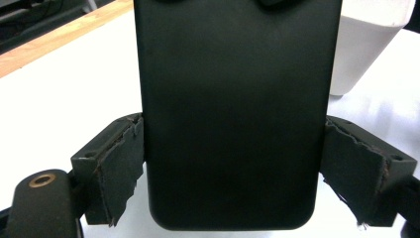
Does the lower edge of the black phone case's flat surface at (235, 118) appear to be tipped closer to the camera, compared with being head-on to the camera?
No.

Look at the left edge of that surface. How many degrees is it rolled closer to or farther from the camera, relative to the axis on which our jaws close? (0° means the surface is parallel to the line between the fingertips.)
2° farther from the camera.

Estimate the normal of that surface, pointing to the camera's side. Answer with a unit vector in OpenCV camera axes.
x=-0.03, y=0.20, z=-0.98

